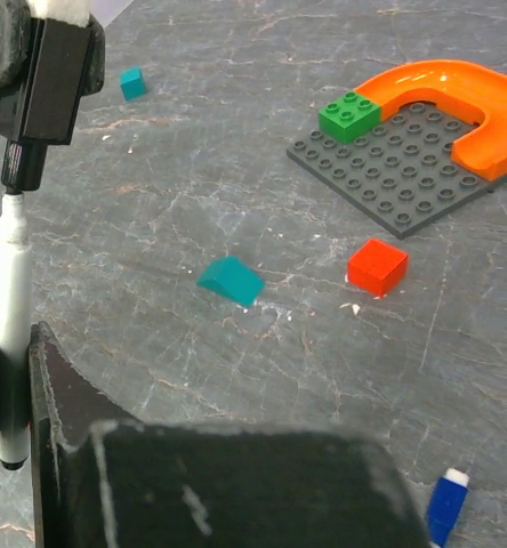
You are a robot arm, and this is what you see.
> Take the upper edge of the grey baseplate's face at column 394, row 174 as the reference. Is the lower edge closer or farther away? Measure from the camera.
Closer.
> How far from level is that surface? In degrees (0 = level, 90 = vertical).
1°.
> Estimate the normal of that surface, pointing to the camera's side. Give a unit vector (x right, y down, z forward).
[-0.15, -0.53, -0.83]
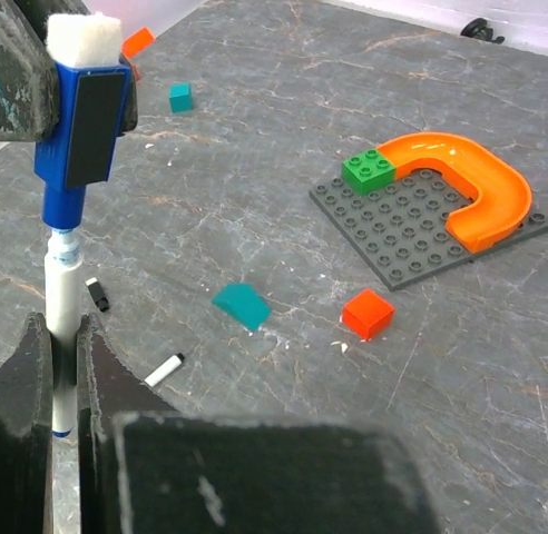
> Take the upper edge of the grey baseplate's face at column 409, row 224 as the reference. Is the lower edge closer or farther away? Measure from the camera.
Closer.
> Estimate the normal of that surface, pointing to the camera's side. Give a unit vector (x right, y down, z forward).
[-0.06, -0.55, -0.83]
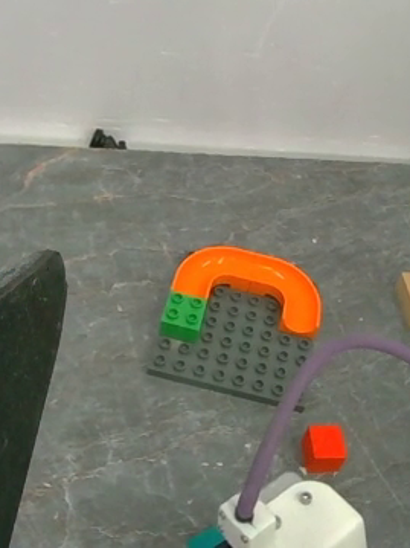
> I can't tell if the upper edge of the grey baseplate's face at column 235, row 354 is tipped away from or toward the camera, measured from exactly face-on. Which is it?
Away from the camera.
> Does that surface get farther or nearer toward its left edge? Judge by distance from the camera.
Nearer.
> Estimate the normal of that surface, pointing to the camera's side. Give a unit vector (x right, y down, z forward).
[0.15, -0.59, -0.80]
